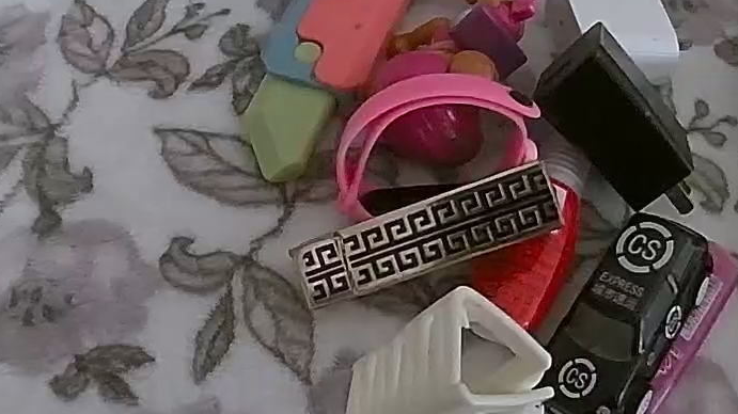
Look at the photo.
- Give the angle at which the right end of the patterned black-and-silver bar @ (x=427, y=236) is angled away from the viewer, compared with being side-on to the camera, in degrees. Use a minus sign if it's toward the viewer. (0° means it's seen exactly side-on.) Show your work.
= Ends: right (x=554, y=191); left (x=301, y=281)
Axis, left to right (right, down, forward): (0.92, -0.35, -0.18)
Result: -7
